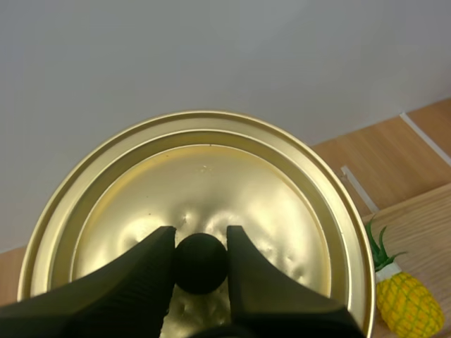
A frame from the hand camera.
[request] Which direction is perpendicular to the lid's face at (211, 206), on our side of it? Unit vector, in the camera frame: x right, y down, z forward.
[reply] (0.02, -0.27, -0.96)
